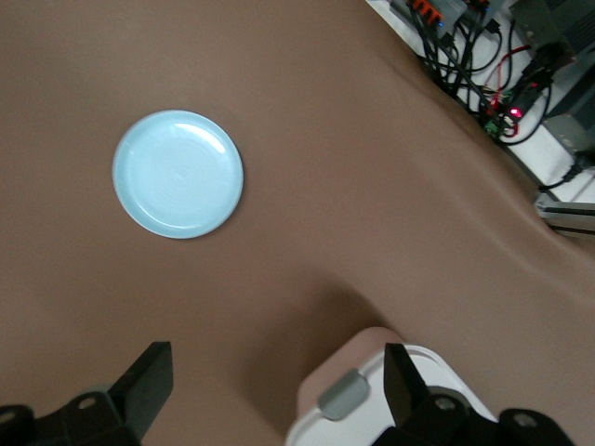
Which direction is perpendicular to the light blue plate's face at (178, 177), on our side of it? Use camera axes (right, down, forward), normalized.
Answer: x=0.06, y=0.10, z=-0.99
